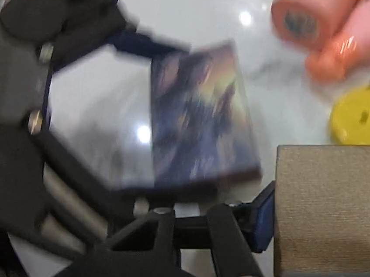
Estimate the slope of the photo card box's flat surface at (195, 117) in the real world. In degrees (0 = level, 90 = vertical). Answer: 3 degrees
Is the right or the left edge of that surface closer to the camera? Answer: right
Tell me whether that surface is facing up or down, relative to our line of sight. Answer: up
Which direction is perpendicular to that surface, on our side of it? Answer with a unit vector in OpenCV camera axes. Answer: (-0.36, -0.43, -0.82)
